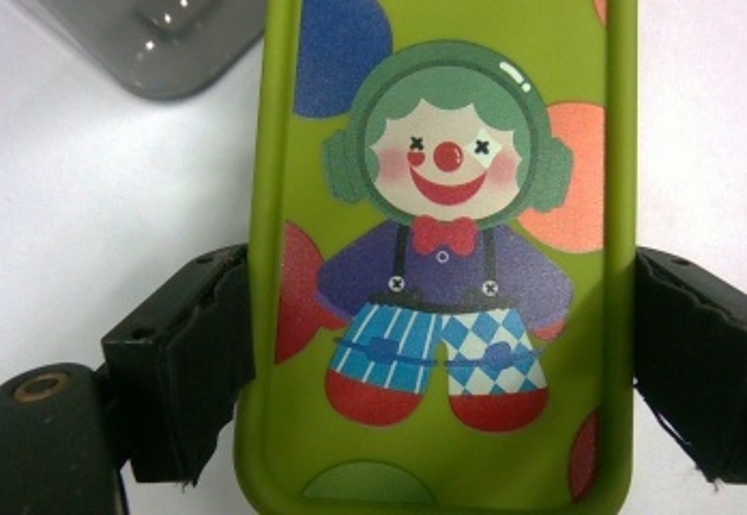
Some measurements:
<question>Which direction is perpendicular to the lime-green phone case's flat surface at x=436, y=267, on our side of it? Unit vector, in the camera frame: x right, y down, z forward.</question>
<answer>(-0.07, -0.06, -1.00)</answer>
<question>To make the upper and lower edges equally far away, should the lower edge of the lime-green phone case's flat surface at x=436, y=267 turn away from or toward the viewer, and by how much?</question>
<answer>turn it 2 deg away from the viewer</answer>
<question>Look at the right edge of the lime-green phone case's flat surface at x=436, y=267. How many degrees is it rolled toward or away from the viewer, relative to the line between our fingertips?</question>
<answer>2 deg toward</answer>
